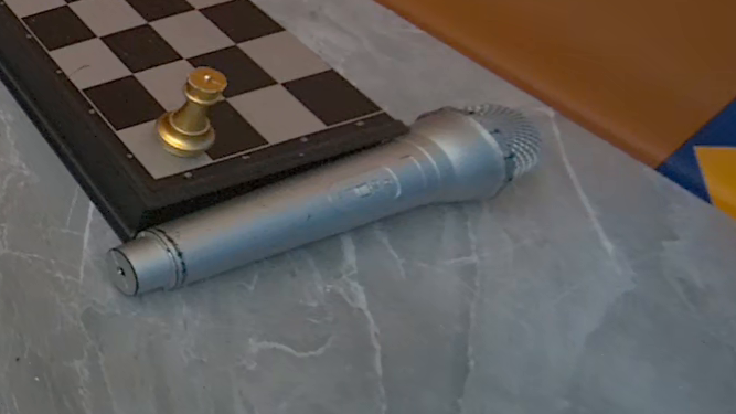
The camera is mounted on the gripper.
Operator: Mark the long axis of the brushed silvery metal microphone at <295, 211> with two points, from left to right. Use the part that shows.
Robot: <111, 277> and <535, 125>
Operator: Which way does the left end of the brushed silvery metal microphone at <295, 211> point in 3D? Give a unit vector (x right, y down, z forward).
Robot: x=-0.70, y=0.34, z=-0.63
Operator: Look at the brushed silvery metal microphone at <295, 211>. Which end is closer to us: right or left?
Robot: The left end.
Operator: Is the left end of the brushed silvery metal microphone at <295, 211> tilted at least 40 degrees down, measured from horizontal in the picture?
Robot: No.
